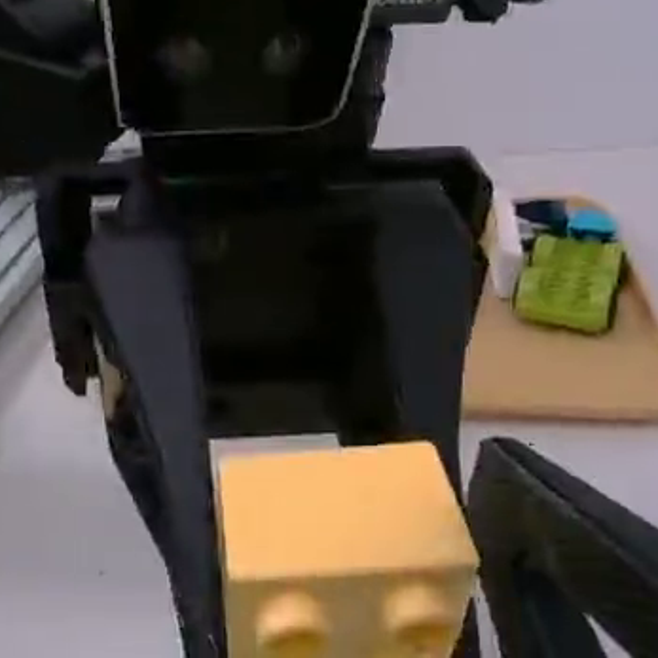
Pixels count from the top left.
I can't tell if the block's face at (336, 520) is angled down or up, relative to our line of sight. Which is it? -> up
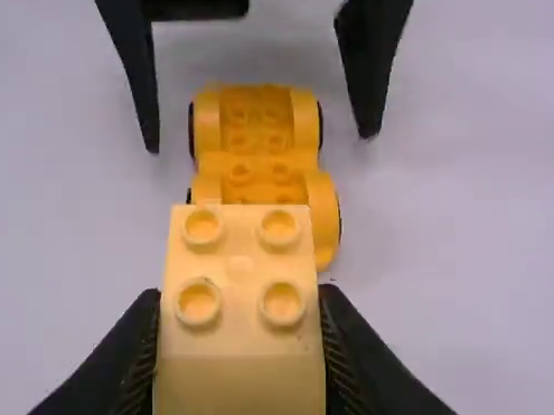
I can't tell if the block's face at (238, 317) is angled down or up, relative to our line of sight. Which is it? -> up
